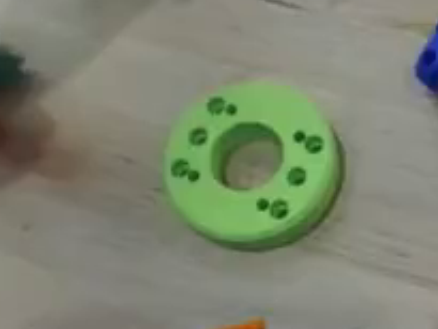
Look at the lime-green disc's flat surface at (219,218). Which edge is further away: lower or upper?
upper
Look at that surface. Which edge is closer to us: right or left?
right
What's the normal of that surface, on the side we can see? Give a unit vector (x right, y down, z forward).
x=-0.31, y=-0.40, z=-0.86
